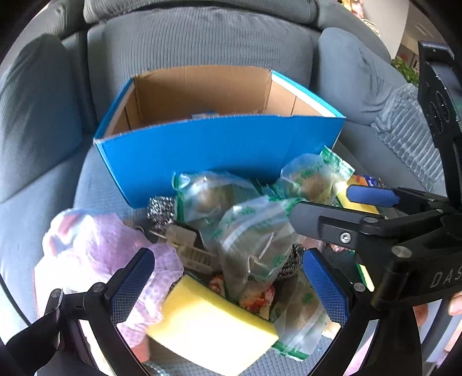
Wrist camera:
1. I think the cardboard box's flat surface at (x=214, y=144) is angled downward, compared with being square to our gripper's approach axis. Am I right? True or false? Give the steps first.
Normal (right, down, forward): x=0.30, y=0.77, z=-0.56
Fingers: x=-0.02, y=-0.21, z=0.98
Result: True
